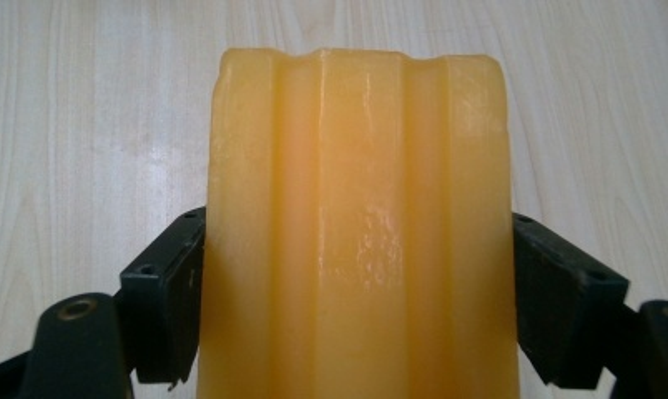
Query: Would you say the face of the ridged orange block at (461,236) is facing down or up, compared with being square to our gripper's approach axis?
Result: up
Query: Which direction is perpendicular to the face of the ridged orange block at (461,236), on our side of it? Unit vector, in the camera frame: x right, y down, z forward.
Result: (0.05, -0.10, -0.99)
